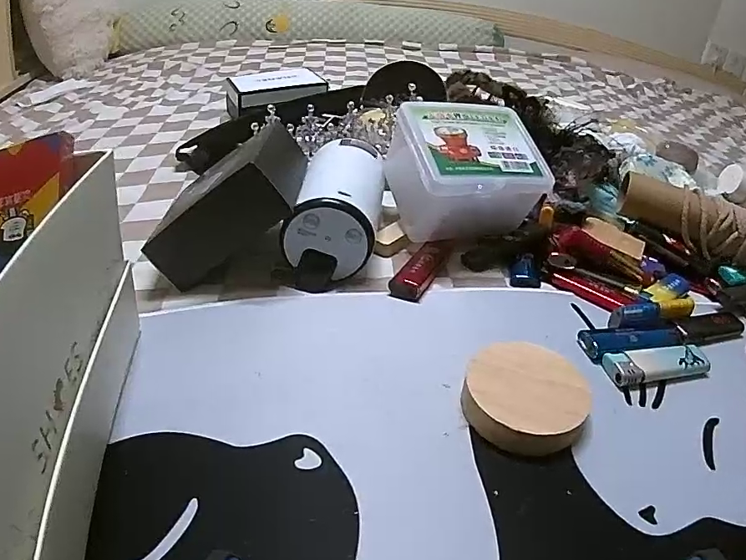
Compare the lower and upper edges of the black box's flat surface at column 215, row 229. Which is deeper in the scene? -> The lower edge
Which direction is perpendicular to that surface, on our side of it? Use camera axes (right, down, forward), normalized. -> [0.01, 0.50, -0.87]
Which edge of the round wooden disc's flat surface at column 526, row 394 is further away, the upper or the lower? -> The upper edge
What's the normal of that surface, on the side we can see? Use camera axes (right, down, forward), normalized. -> [0.06, -0.82, -0.57]
